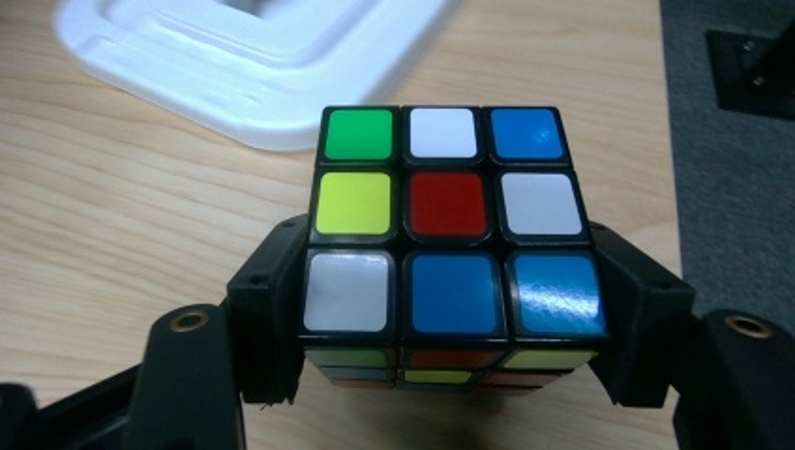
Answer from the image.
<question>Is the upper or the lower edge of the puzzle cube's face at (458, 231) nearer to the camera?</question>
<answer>Lower</answer>
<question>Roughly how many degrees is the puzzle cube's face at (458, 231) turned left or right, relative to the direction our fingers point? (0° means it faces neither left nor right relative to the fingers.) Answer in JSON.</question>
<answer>{"direction": "none", "degrees": 0}</answer>
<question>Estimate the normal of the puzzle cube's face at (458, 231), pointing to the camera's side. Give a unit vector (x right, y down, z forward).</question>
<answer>(0.01, -0.43, -0.90)</answer>
